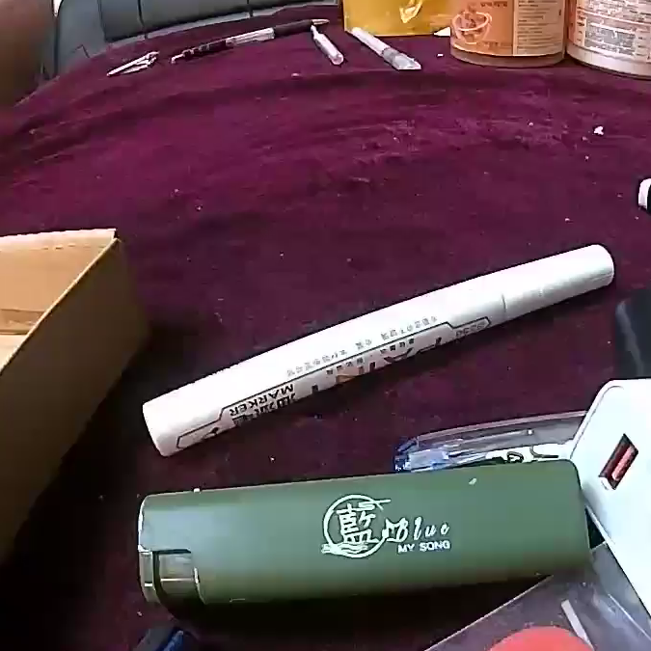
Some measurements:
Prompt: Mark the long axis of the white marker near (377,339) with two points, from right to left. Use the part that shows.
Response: (613,260) and (148,433)

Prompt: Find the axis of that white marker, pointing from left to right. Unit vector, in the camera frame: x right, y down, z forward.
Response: (0.92, -0.34, 0.20)

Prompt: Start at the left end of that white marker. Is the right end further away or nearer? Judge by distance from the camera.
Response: Further away

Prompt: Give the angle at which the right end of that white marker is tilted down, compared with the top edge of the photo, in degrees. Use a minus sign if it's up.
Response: -20

